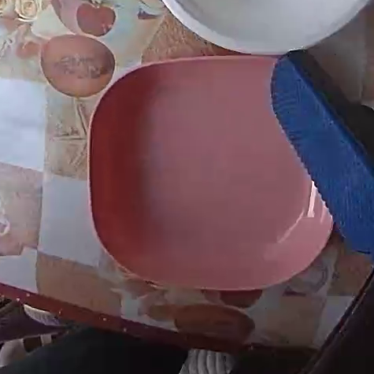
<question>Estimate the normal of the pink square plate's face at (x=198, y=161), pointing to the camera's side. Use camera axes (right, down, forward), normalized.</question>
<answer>[-0.24, 0.30, -0.92]</answer>
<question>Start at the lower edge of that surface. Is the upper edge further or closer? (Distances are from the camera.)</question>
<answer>closer</answer>
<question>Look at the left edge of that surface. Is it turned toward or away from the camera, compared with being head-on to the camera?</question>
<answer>away from the camera</answer>
